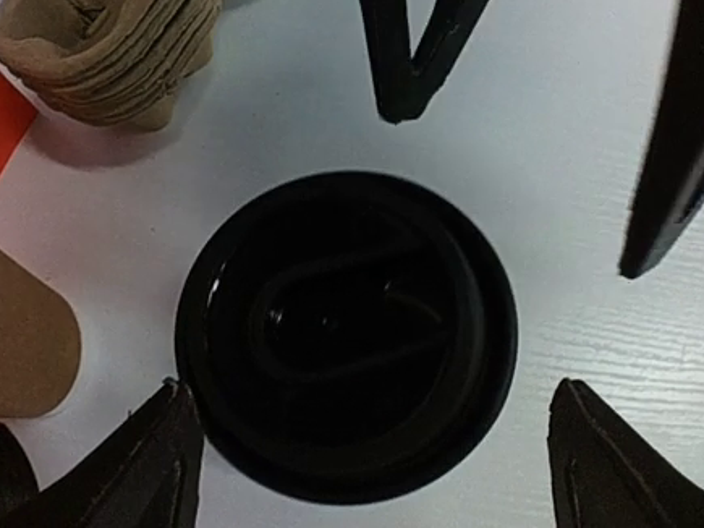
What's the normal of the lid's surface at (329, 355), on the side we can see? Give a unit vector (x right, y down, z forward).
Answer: x=-0.14, y=-0.31, z=-0.94
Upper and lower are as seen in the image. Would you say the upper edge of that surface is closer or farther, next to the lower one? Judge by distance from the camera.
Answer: Farther
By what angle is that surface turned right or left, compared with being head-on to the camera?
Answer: Left by 11 degrees
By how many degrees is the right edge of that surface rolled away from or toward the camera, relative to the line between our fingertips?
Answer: Toward the camera by 5 degrees
